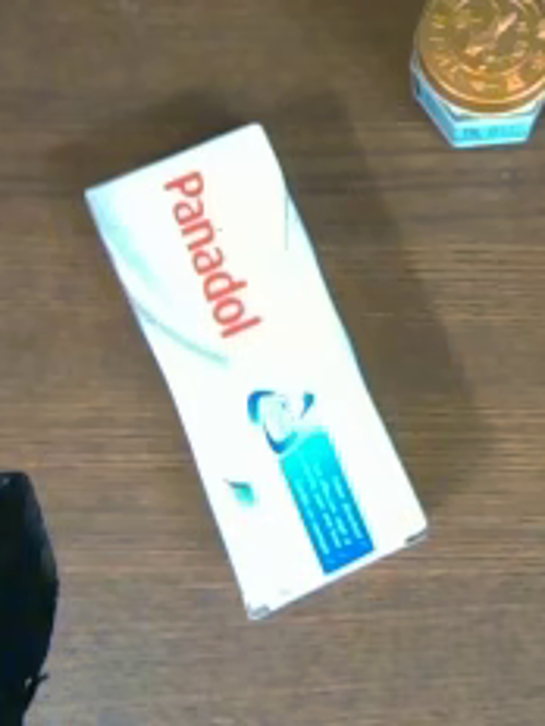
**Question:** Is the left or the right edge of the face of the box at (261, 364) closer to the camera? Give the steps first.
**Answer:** Normal (right, down, forward): x=-0.17, y=-0.06, z=-0.98
Result: right

